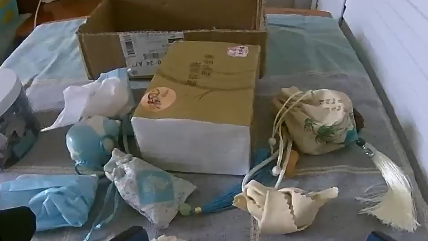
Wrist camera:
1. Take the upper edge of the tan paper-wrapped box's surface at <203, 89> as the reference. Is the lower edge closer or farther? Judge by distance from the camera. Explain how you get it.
Normal (right, down, forward): x=-0.04, y=-0.75, z=-0.66
Result: Closer.
